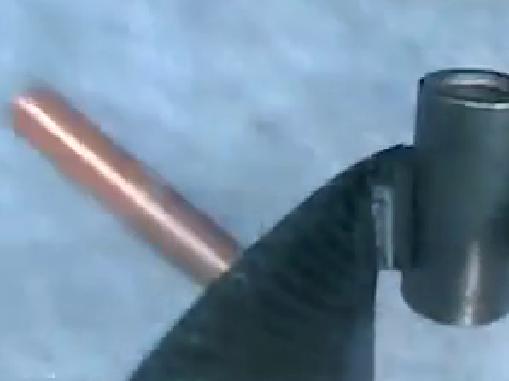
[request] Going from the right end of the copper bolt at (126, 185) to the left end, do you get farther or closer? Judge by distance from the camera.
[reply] Farther
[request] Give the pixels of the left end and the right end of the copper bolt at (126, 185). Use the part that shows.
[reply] (20, 95) and (226, 269)
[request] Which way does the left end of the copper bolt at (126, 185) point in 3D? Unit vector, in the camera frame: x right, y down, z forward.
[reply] (-0.75, -0.66, 0.11)
